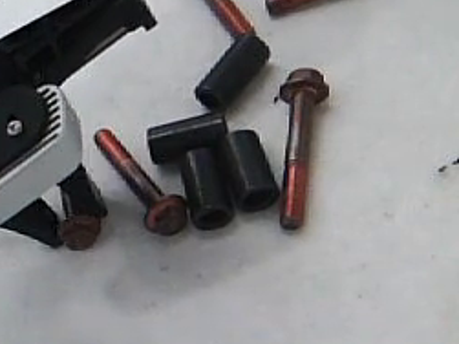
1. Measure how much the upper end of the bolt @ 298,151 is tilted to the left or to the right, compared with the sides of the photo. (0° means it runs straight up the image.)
5° right
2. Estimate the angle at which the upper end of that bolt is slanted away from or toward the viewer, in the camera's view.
32° away
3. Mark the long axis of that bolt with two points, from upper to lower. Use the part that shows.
305,70 and 292,229
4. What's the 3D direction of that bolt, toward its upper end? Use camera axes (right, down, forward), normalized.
(0.06, -0.86, 0.51)
